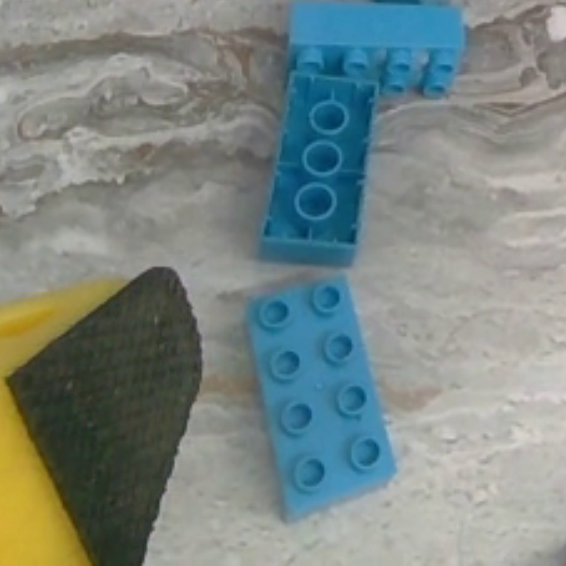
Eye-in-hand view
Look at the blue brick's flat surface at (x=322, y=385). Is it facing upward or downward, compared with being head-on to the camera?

up

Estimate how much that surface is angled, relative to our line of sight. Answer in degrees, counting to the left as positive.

-3

